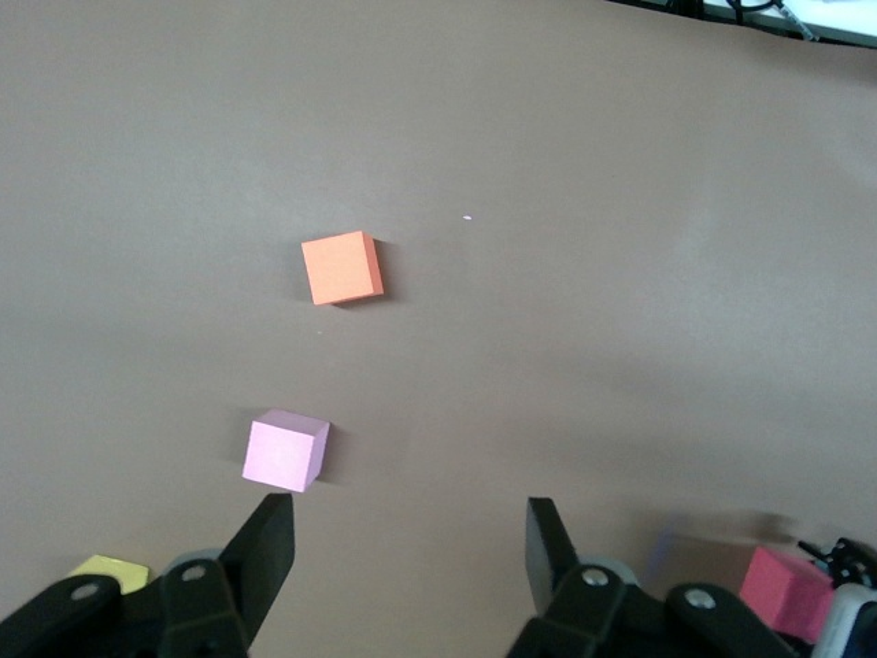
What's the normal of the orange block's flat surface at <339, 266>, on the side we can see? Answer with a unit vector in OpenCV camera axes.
x=-0.05, y=0.09, z=-1.00
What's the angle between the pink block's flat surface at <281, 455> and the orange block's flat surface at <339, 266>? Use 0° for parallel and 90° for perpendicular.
1°
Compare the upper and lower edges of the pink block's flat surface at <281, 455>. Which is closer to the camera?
the upper edge
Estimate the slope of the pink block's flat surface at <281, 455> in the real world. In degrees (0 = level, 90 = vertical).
0°
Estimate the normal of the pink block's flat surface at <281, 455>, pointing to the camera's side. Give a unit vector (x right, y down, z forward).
x=-0.03, y=0.08, z=-1.00
